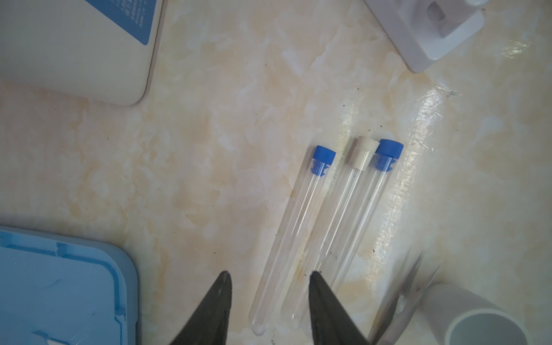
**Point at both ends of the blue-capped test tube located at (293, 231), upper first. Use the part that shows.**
(325, 147) and (253, 332)

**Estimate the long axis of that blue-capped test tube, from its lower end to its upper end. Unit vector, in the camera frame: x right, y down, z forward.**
[0.36, -0.92, -0.14]

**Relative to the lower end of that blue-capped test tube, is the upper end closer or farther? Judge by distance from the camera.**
Closer

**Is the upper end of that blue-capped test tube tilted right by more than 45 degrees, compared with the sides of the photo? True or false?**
False

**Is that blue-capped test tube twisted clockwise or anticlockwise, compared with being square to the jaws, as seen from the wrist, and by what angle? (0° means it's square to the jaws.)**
21 degrees clockwise

